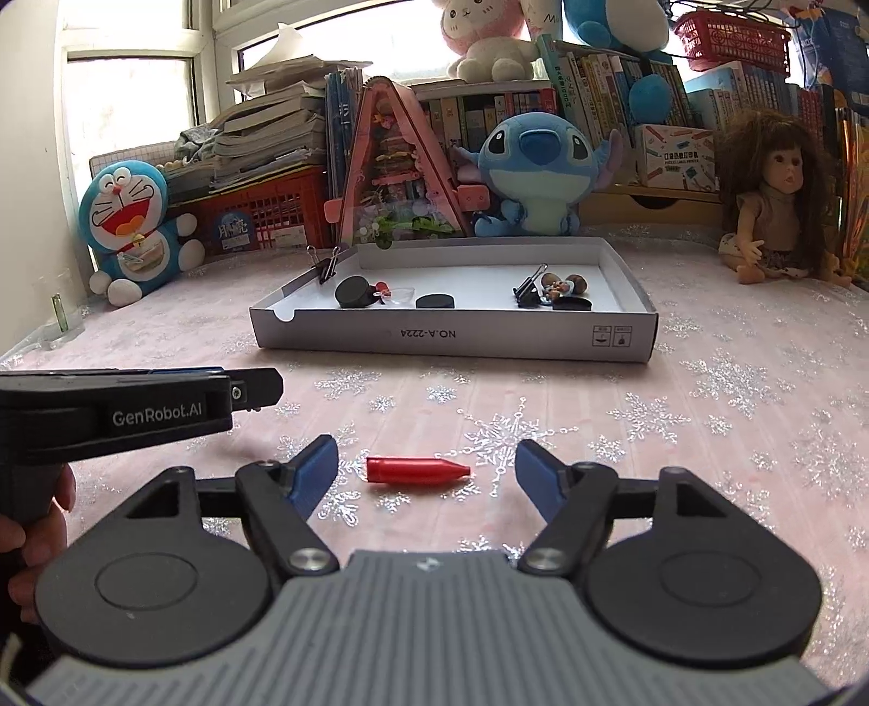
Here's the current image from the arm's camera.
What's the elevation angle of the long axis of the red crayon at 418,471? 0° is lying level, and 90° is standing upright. 5 degrees
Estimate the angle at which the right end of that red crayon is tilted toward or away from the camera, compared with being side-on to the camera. 3 degrees toward
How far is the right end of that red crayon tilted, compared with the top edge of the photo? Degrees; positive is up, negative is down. -1
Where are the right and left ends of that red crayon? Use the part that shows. 470,472 and 366,469
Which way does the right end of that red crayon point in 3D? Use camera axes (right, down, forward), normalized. (1.00, 0.01, -0.02)
